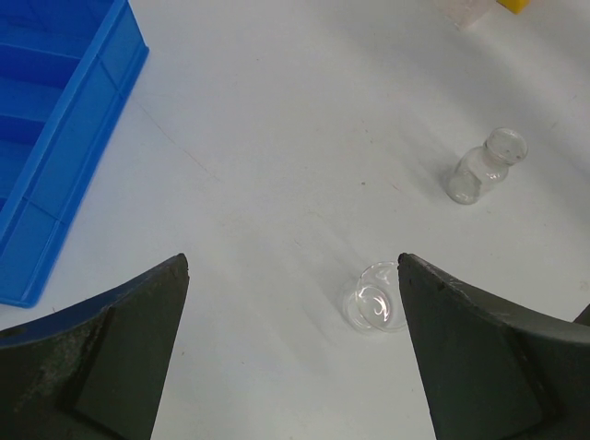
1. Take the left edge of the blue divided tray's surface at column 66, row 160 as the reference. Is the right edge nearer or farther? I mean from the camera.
farther
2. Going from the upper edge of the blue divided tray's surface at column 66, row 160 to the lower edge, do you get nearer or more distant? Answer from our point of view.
more distant
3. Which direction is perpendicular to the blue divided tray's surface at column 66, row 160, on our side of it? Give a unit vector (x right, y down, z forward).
(0.98, 0.21, 0.04)
